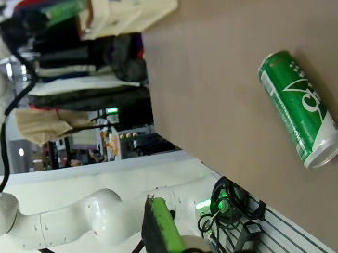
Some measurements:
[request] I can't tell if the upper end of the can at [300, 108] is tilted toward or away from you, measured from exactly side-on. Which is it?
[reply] away from me
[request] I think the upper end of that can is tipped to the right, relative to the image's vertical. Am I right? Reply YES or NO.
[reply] NO
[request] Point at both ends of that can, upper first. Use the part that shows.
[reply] [271, 54] and [325, 163]
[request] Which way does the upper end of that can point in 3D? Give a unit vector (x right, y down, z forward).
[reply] [-0.22, -0.82, 0.53]
